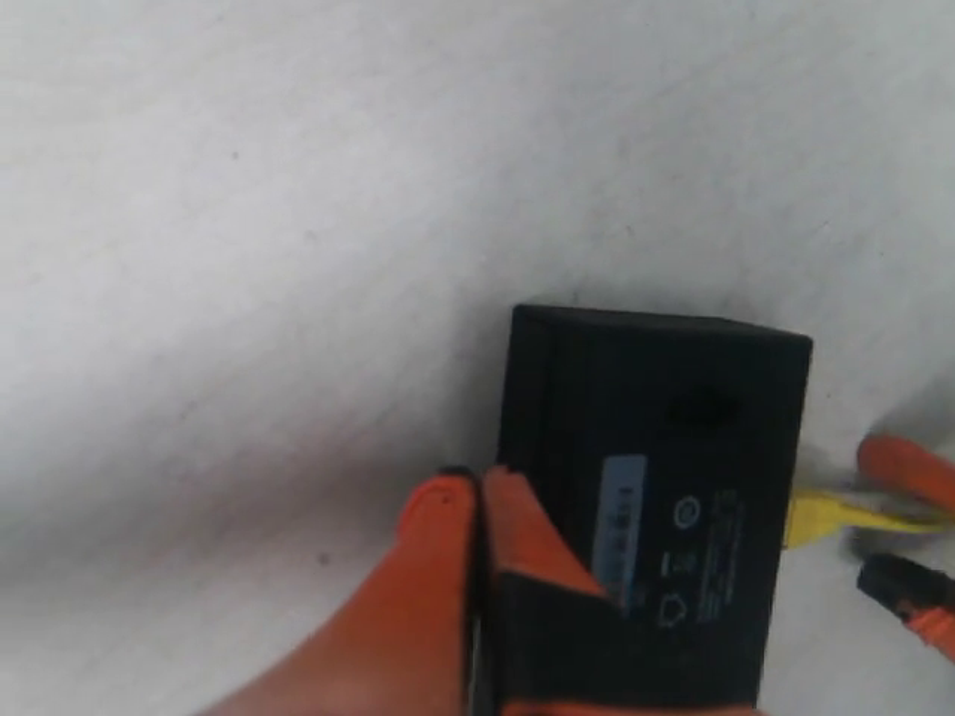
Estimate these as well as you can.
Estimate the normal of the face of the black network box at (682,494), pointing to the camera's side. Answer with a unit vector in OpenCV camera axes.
(0.45, 0.14, -0.88)

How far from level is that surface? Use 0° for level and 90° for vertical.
3°.

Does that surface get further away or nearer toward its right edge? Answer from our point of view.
Further away.

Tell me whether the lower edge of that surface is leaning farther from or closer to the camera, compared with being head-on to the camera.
Farther from the camera.

